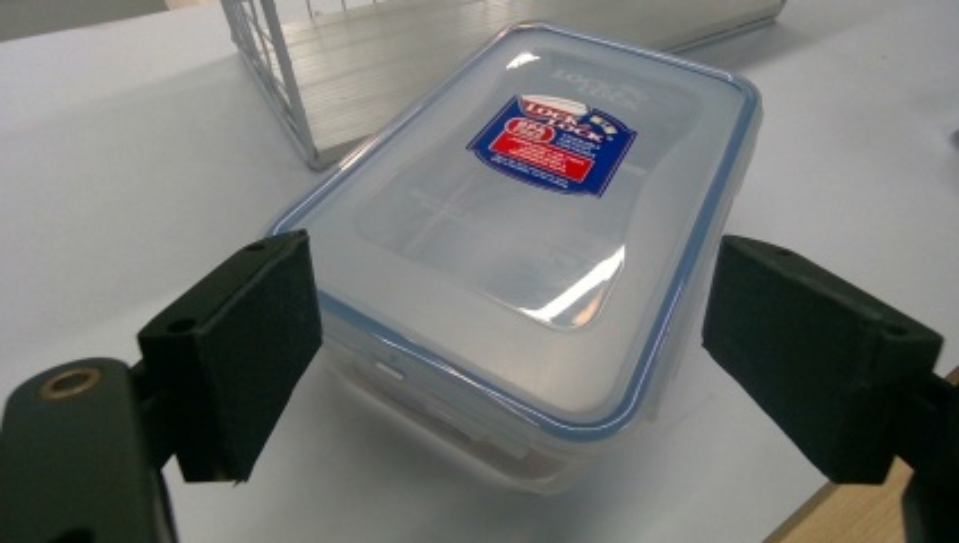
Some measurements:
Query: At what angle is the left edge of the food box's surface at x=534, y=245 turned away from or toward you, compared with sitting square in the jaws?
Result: 1° toward me
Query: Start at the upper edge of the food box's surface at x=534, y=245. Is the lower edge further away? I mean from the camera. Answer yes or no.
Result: no
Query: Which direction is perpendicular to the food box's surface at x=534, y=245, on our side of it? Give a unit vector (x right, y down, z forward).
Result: x=0.02, y=-0.60, z=-0.80
